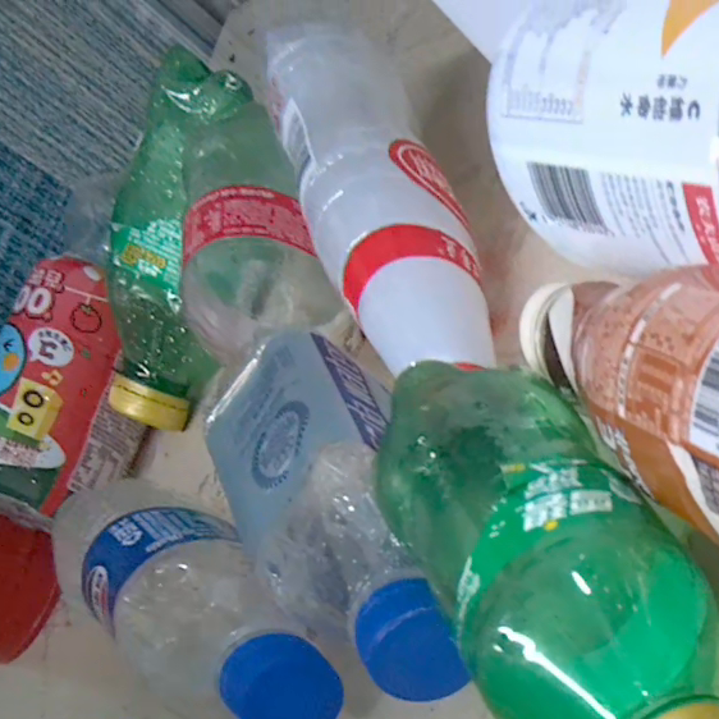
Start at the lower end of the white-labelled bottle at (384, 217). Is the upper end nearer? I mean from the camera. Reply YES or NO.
NO

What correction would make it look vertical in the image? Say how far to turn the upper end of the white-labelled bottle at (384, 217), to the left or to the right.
turn it right by 23 degrees

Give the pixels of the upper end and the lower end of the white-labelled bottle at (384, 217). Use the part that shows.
(300, 22) and (453, 378)

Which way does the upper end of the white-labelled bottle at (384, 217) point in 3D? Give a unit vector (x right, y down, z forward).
(-0.20, -0.66, 0.72)

